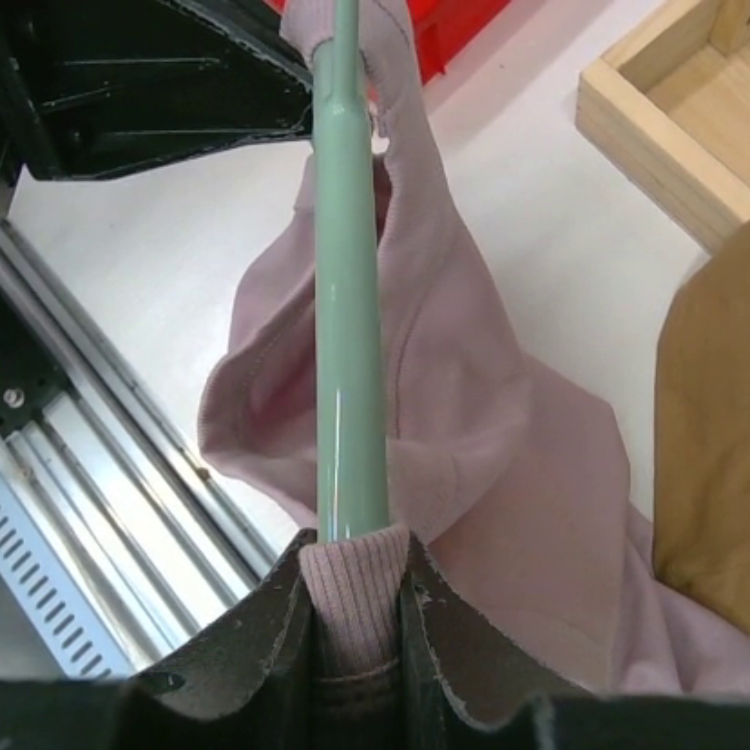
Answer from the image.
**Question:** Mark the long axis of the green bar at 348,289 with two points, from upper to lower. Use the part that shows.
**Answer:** 338,0 and 356,539

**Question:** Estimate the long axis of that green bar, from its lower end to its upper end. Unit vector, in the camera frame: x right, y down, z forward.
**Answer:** (-0.04, -0.89, 0.46)

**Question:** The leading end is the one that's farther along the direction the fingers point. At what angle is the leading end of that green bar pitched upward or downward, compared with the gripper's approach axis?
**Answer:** 18 degrees up

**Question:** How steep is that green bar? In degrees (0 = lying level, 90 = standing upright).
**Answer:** 9 degrees

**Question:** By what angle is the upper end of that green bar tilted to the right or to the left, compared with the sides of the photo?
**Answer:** 2 degrees left

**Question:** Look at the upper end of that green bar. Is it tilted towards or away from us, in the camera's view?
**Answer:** away

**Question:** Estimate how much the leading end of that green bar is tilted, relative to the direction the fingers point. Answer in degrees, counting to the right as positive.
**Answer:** -3

